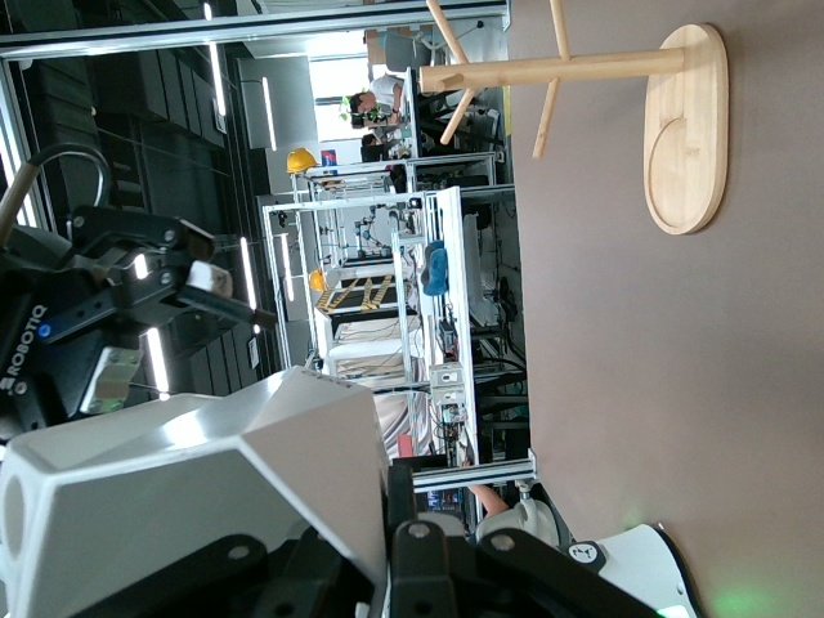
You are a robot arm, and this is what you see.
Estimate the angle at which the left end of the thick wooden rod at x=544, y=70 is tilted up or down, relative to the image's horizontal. Down by 4°.
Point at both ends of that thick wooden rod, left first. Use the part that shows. x=420, y=78 and x=683, y=62
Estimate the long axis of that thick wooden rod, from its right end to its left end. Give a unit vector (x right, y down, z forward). [-0.99, 0.10, -0.07]
